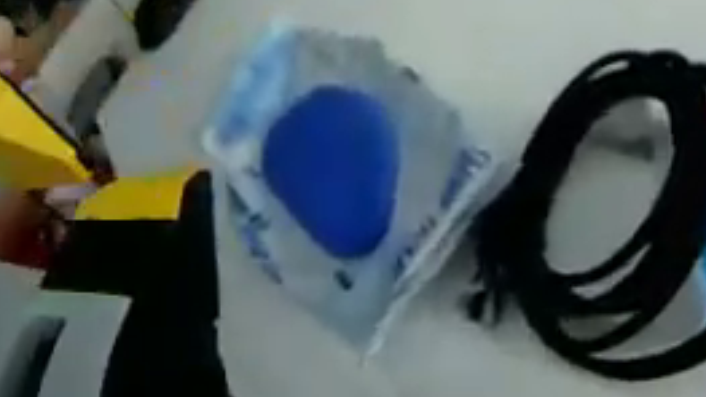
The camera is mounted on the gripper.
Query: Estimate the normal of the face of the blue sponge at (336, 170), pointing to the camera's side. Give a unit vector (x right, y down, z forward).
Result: [-0.69, -0.27, -0.67]
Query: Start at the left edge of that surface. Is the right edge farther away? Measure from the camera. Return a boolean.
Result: false
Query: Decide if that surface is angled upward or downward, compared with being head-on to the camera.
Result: up
